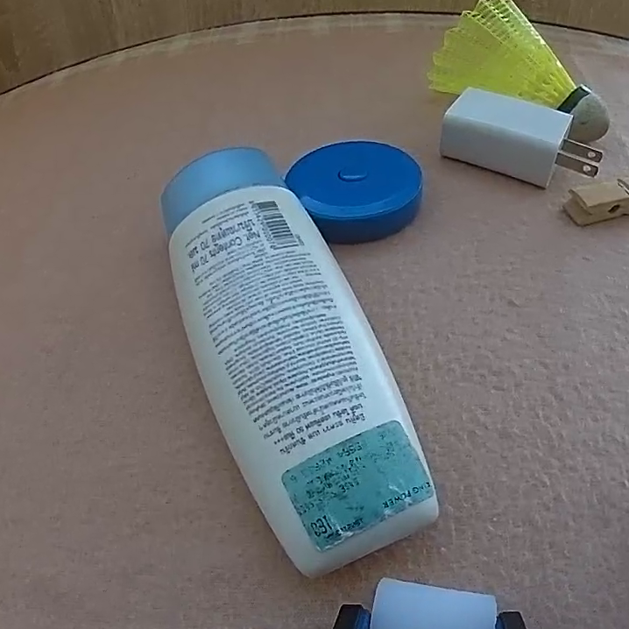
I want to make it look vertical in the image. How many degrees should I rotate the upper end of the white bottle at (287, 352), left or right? Turn it right by 21 deg.
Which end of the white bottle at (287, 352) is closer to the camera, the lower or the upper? Lower.
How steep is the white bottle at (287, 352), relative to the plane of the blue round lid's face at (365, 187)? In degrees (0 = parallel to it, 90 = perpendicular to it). 4 deg.
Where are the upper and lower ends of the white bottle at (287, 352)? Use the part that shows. (215, 151) and (370, 552)
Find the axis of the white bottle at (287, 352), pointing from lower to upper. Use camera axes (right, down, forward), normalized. x=-0.33, y=-0.77, z=0.55
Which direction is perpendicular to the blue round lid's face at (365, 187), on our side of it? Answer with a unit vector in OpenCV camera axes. x=-0.09, y=-0.60, z=-0.79
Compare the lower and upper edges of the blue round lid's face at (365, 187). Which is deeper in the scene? Upper.
